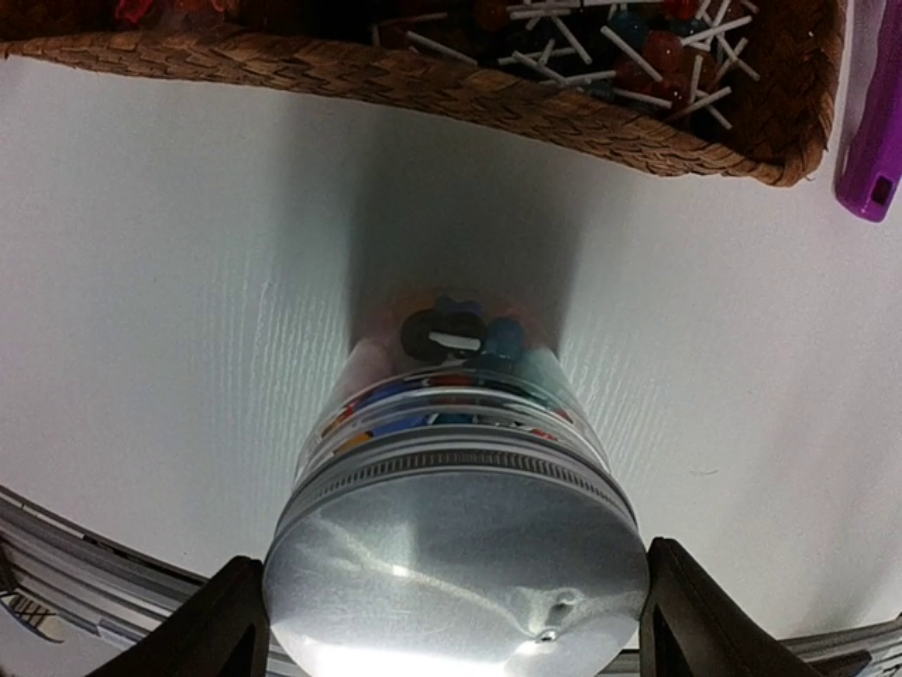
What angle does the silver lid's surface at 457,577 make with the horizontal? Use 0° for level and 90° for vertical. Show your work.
Normal (right, down, forward): (-0.02, 0.22, -0.98)
Up: (-0.01, 0.33, -0.94)
Result: 7°.
